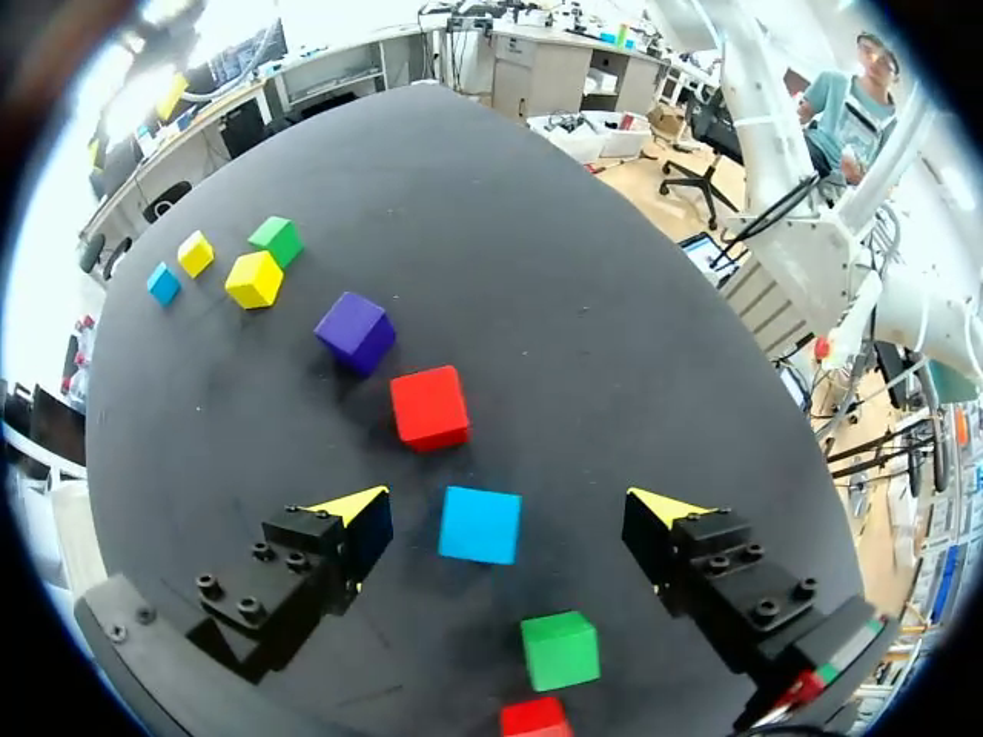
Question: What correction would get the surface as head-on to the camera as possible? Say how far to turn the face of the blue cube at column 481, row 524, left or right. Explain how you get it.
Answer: Normal (right, down, forward): x=0.03, y=-0.42, z=-0.91
Result: 0 degrees

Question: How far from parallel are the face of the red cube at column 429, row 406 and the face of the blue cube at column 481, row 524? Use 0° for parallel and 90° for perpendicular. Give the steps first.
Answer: Normal (right, down, forward): x=0.04, y=-0.39, z=-0.92
Other normal: x=0.03, y=-0.42, z=-0.91
Result: 2 degrees

